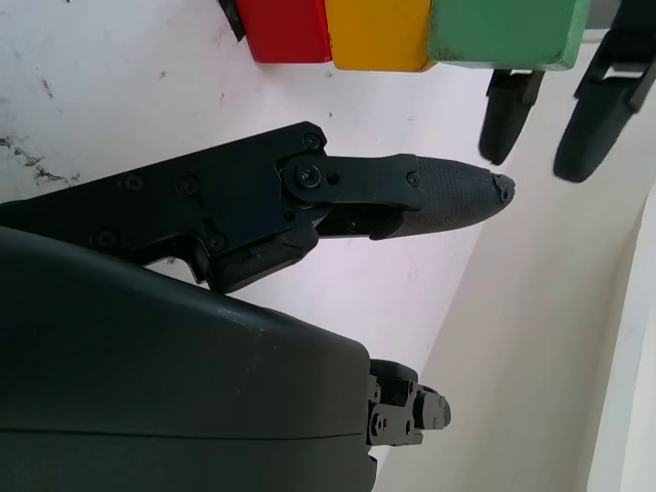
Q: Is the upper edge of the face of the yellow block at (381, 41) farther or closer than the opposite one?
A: Closer.
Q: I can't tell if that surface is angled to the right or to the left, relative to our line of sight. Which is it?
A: Left.
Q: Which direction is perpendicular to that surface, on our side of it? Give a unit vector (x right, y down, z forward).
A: (-0.42, 0.62, -0.66)
